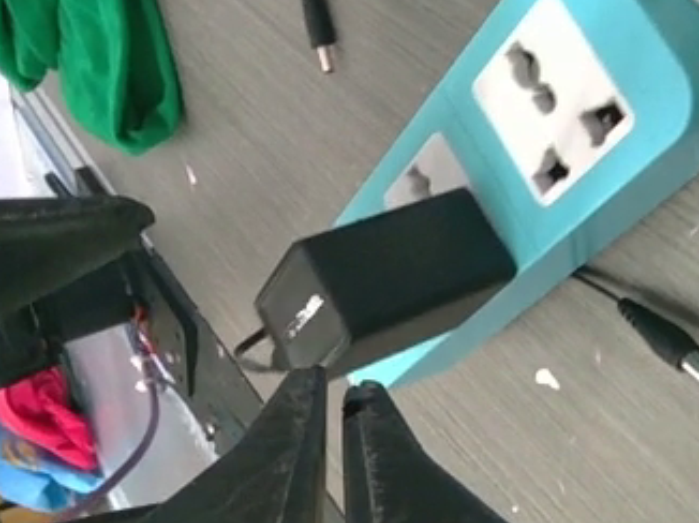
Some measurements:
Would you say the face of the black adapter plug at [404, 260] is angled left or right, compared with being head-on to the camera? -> right
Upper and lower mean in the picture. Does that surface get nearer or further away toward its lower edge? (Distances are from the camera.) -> nearer
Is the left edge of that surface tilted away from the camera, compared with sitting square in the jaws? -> no
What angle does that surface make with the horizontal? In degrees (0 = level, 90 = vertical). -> 86 deg
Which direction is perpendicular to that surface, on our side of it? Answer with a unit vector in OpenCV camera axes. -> x=0.34, y=-0.48, z=-0.81
